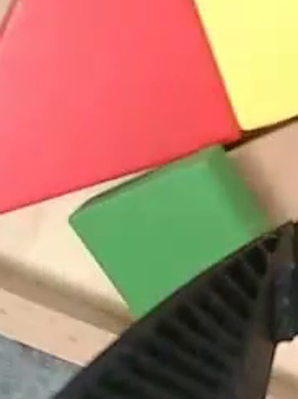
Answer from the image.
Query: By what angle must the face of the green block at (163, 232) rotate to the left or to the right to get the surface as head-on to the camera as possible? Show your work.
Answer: Normal (right, down, forward): x=-0.39, y=0.41, z=-0.82
Result: turn it 24° right
